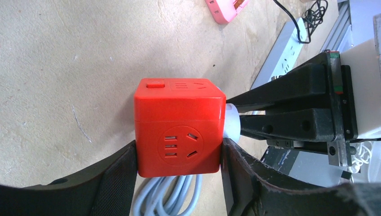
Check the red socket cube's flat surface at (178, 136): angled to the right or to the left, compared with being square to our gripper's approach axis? Right
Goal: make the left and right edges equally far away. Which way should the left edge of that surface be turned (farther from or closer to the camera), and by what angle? Turn it farther from the camera by 6°
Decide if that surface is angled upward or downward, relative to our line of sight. Down
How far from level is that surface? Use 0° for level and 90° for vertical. 31°
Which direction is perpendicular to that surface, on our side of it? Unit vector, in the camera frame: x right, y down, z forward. x=0.15, y=0.35, z=-0.92
